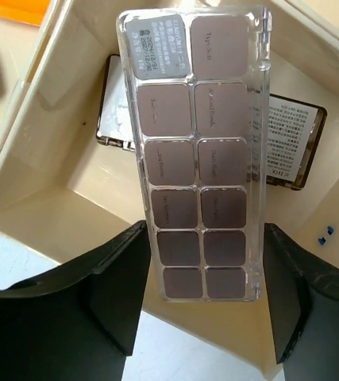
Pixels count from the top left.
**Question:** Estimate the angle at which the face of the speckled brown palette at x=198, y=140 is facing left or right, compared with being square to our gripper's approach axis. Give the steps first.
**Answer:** Normal (right, down, forward): (-0.15, 0.41, -0.90)
Fingers: (0.10, -0.77, 0.63)
Result: 0°.

